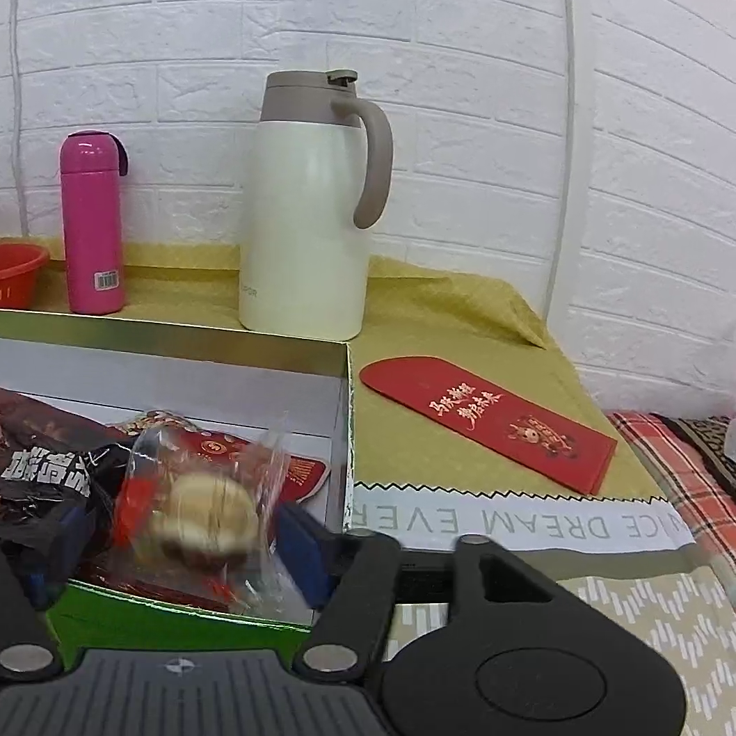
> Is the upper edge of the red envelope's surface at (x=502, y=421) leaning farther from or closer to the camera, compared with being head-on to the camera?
farther
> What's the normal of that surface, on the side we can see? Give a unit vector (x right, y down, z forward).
[0.13, -0.90, -0.41]
